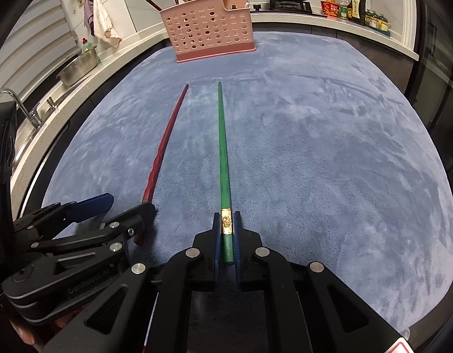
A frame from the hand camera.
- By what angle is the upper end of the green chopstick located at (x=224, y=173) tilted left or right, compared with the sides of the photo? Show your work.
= Ends: upper (x=219, y=81); lower (x=229, y=264)
Result: 3° left
